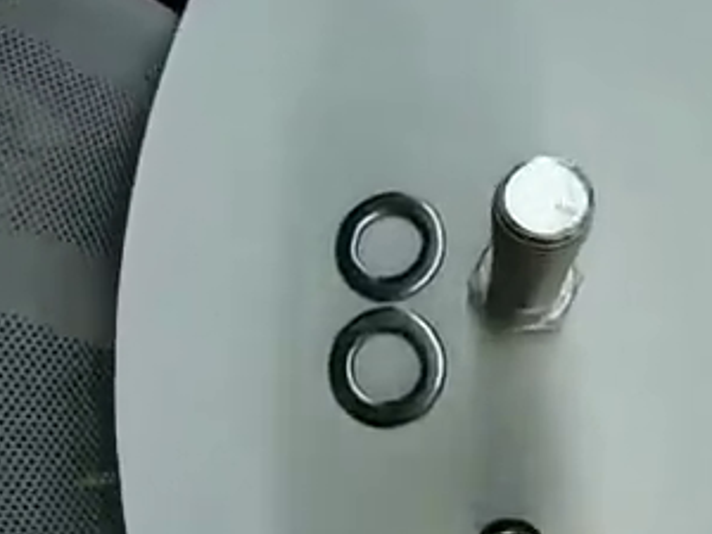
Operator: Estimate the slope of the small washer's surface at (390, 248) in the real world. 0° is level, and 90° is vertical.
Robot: 0 degrees
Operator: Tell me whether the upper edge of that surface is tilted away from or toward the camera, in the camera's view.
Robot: Away from the camera
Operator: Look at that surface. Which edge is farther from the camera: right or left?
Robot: The left edge
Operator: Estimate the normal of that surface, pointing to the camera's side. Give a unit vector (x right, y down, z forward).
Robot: (-0.26, -0.30, -0.91)
